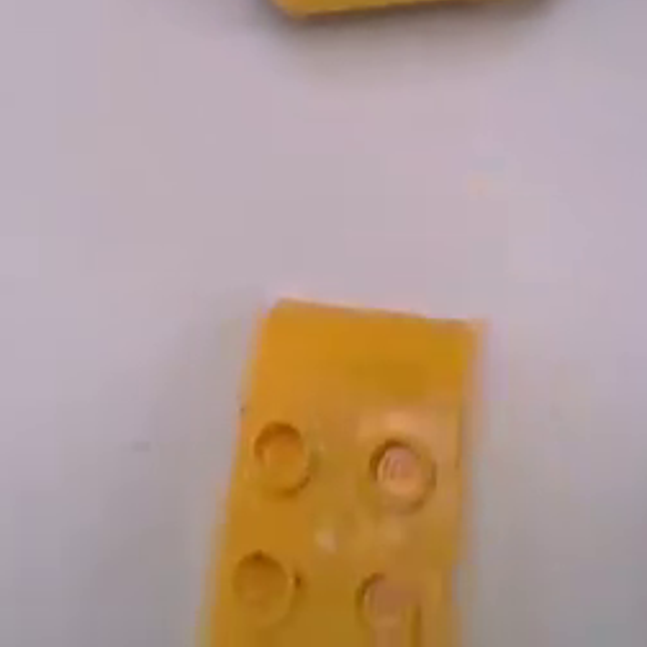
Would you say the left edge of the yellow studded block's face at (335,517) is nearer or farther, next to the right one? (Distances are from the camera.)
Farther.
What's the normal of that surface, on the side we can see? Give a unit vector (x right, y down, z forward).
[-0.15, -0.16, -0.98]
